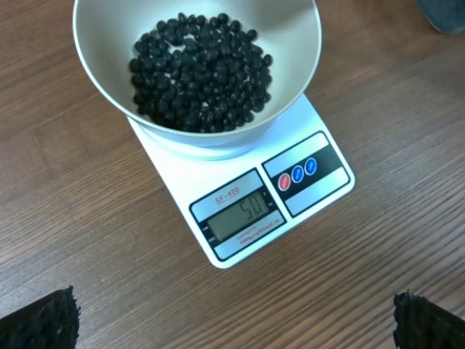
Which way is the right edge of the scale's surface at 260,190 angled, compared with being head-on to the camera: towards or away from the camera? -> away from the camera
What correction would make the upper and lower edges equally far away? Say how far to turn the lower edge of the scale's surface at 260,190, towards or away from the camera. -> turn it away from the camera by 7°
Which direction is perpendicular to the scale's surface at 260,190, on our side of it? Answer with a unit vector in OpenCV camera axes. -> (0.15, -0.16, -0.98)
